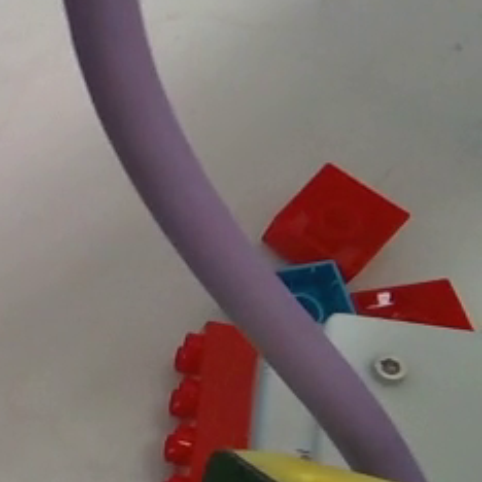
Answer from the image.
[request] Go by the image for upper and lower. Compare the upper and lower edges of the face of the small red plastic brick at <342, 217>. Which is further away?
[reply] the upper edge
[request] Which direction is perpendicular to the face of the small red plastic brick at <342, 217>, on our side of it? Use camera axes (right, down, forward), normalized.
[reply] (0.23, -0.37, -0.90)
